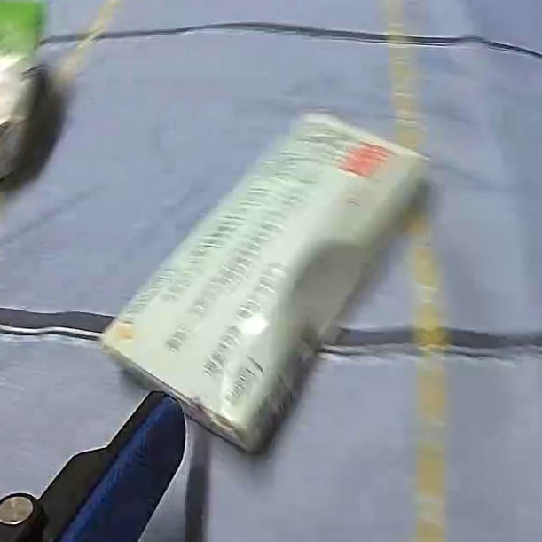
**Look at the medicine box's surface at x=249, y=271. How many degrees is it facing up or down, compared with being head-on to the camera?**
Up by 36 deg

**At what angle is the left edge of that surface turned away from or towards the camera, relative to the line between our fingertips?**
Towards the camera by 5 deg

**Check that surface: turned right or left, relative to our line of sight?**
Left

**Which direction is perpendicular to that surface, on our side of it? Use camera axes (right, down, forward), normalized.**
[-0.11, -0.58, -0.80]

